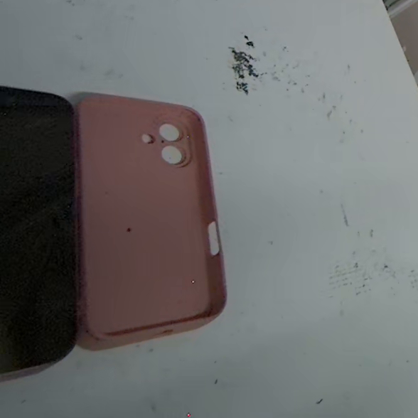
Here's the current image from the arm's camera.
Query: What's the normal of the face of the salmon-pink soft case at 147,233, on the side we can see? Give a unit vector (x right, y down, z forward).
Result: [0.61, -0.44, -0.66]
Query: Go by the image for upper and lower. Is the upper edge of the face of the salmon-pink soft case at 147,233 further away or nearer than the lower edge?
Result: Further away.
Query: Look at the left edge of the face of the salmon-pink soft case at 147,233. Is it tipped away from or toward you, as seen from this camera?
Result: Toward.
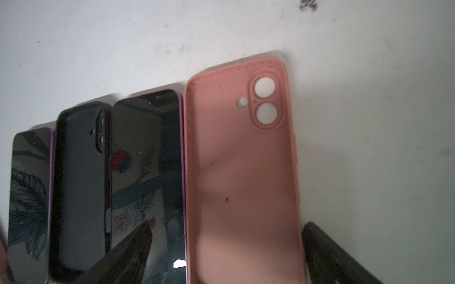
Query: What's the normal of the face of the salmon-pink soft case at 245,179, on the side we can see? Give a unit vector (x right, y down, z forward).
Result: [-0.27, -0.08, -0.96]
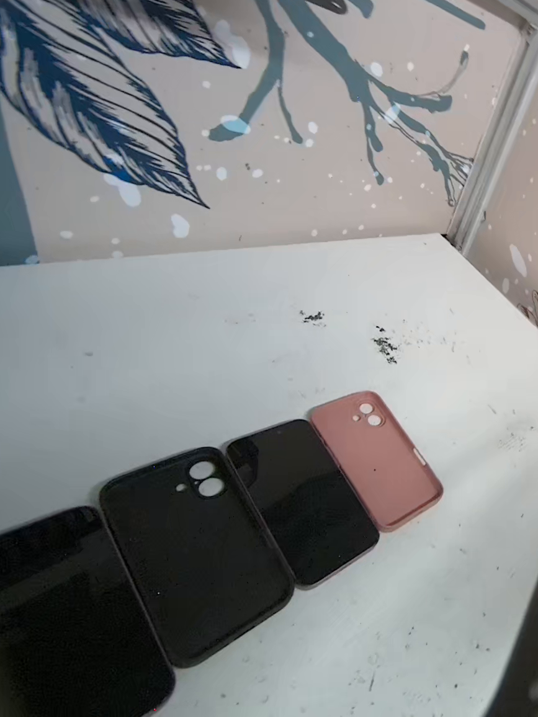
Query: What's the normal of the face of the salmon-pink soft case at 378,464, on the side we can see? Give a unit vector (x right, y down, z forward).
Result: [0.10, -0.69, -0.72]
